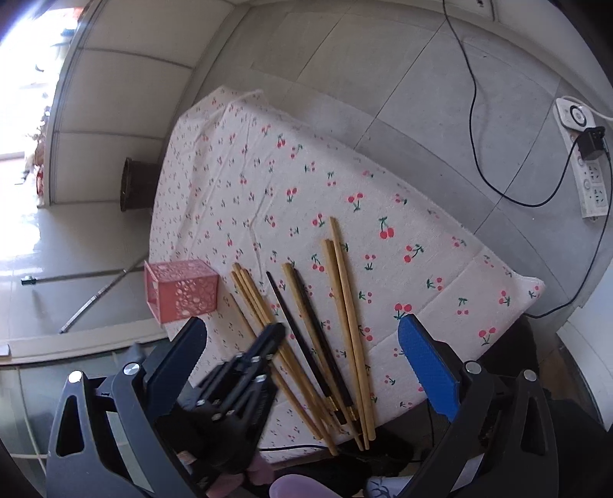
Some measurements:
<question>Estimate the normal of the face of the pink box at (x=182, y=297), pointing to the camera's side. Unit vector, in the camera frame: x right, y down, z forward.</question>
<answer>(0.77, 0.33, -0.54)</answer>
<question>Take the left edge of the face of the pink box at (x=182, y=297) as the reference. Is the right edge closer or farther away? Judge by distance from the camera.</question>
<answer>Farther away.</answer>
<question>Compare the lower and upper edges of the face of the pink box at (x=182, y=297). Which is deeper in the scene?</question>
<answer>Lower.</answer>
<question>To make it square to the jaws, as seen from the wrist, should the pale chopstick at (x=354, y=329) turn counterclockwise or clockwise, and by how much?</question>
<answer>Turn it clockwise by 13°.</answer>
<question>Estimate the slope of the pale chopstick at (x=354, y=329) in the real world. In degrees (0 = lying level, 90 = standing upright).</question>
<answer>0°.</answer>
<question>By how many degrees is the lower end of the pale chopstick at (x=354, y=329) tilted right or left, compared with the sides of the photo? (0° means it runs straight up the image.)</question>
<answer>Right by 10°.</answer>
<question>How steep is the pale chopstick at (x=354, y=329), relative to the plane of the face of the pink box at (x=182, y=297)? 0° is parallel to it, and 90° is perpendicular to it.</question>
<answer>33°.</answer>
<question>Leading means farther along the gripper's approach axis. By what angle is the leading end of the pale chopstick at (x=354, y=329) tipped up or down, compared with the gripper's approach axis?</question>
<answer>Up by 70°.</answer>
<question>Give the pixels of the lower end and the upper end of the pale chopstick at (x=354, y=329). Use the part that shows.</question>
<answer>(x=371, y=440) and (x=330, y=216)</answer>
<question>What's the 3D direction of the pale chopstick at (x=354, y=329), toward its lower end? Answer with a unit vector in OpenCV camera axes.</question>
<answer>(0.21, 0.97, -0.10)</answer>
